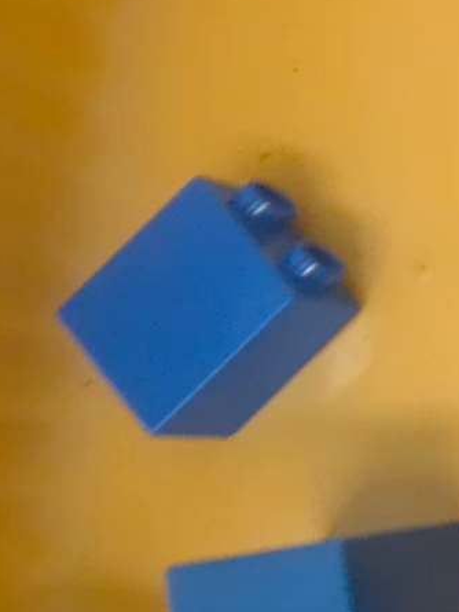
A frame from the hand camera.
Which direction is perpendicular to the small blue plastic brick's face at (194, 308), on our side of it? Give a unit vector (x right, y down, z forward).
x=-0.70, y=-0.12, z=-0.70

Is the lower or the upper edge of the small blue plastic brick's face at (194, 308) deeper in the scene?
upper

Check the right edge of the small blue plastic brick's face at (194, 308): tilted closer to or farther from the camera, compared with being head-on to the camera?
closer

